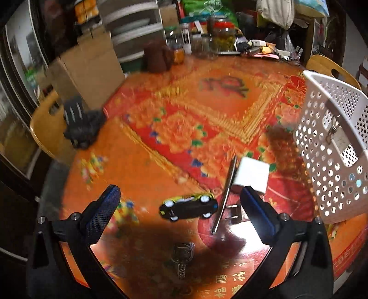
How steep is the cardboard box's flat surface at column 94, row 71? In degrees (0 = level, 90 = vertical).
89°.
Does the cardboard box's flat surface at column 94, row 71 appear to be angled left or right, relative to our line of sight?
Right.
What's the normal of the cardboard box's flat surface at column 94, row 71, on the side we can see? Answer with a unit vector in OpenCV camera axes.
x=0.97, y=0.06, z=-0.22
